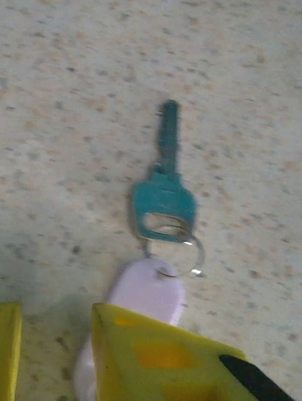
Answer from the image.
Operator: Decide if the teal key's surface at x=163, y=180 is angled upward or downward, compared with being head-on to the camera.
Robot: up
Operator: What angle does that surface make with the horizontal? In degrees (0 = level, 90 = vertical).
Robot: 1°
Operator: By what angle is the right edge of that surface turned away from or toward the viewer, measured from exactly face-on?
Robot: away by 30°
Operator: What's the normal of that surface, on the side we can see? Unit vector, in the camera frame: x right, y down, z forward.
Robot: [0.46, -0.21, -0.87]
